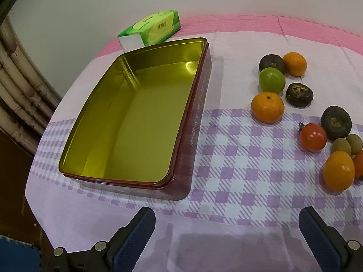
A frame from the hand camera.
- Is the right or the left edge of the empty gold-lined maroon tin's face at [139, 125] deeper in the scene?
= Left
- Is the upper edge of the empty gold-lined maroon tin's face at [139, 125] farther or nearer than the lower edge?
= Farther
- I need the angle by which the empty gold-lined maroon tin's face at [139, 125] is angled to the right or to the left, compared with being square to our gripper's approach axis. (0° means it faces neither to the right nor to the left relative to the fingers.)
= Left by 6°
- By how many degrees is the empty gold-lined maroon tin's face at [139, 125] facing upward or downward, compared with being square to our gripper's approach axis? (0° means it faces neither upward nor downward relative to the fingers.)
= Up by 40°
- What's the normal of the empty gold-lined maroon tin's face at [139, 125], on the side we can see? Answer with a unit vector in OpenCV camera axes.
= (-0.29, -0.53, -0.80)
